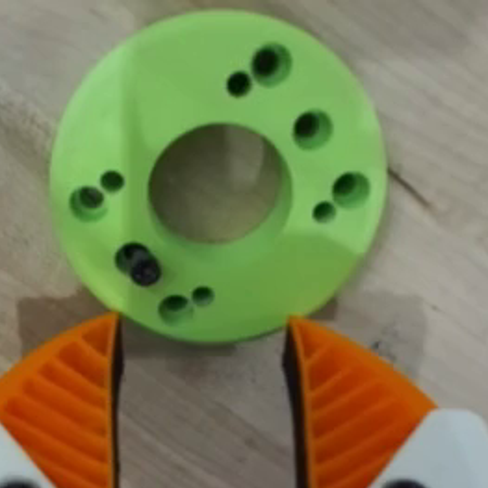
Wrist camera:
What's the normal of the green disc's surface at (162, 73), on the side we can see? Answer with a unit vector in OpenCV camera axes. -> x=0.13, y=0.29, z=-0.95
